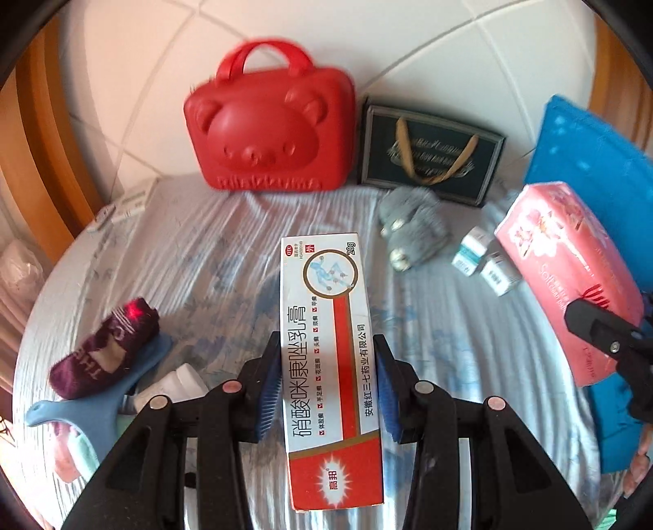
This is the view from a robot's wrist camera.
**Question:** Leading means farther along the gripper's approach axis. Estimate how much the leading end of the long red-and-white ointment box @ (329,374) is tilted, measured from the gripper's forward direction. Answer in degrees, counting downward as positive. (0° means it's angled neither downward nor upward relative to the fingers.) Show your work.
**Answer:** Ends: upper (324,234); lower (333,510)
Axis, lower to upper (right, down, forward): [-0.03, -0.89, 0.46]
Fingers: [-0.01, -0.22, 0.98]
Result: -50

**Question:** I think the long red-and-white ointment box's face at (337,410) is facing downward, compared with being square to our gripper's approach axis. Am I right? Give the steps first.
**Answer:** Normal (right, down, forward): [0.04, -0.44, -0.90]
Fingers: [-0.01, -0.22, 0.98]
Result: no

